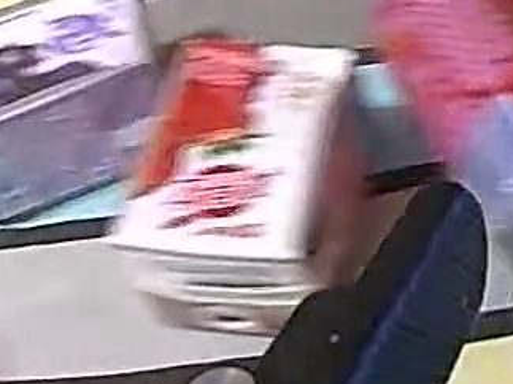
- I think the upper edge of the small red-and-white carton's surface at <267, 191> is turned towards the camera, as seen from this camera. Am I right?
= no
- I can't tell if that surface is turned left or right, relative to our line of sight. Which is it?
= left
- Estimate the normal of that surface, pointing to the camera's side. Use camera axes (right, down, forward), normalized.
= x=-0.22, y=-0.68, z=-0.70
